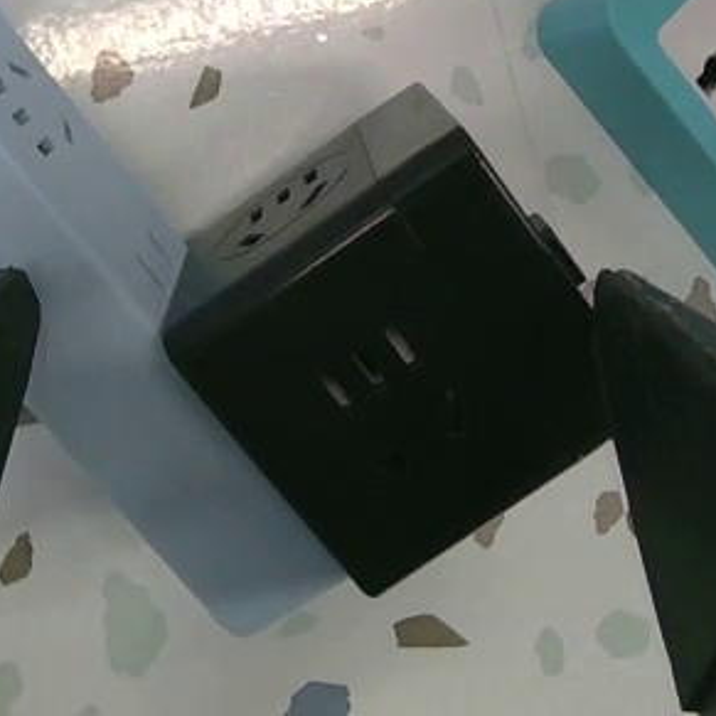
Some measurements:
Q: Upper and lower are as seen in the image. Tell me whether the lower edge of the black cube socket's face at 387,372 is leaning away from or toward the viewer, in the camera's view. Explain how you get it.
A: Normal (right, down, forward): x=0.07, y=0.42, z=-0.90
Result: Away
